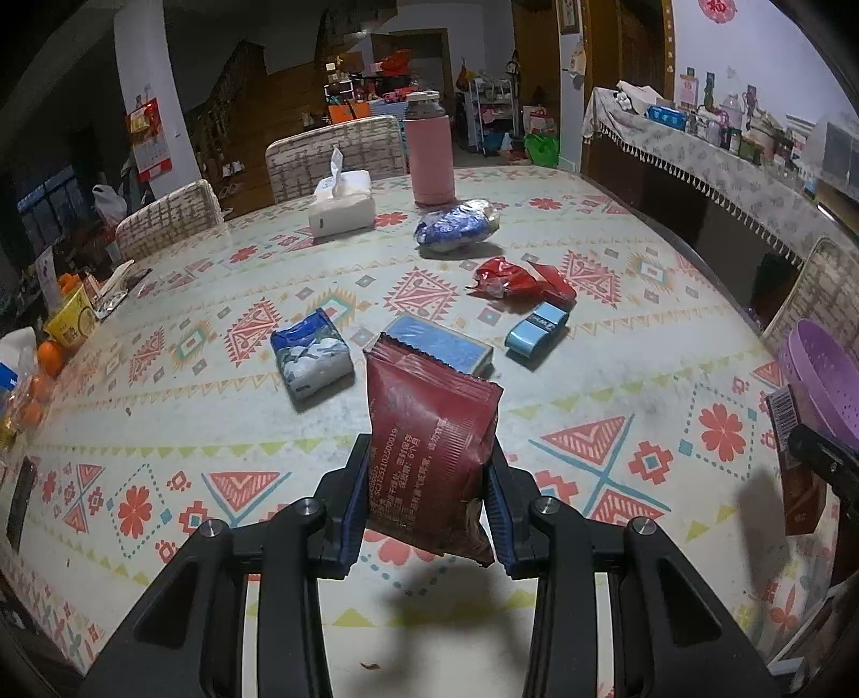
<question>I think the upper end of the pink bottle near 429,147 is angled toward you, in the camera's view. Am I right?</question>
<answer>Yes.</answer>
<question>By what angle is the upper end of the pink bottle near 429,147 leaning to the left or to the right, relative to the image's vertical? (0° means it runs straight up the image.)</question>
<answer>To the left by 6 degrees.</answer>
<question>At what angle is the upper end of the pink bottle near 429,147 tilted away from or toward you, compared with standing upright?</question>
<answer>Away from me by 2 degrees.</answer>
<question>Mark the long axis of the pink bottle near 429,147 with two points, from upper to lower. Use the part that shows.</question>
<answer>422,91 and 434,205</answer>
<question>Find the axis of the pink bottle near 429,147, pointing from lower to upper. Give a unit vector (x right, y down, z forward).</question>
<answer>x=-0.09, y=-0.71, z=-0.70</answer>
